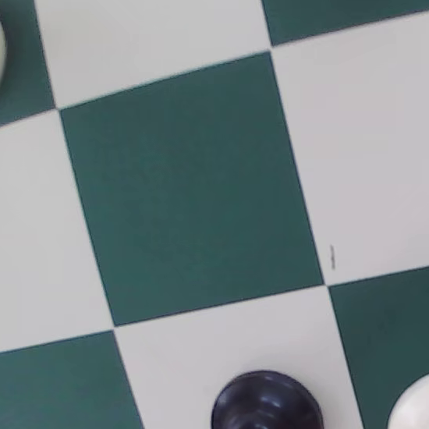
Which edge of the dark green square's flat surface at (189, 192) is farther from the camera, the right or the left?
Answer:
The left edge.
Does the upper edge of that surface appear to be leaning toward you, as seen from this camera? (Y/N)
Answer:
Y
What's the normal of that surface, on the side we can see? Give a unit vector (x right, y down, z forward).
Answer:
(-0.25, 0.19, -0.95)
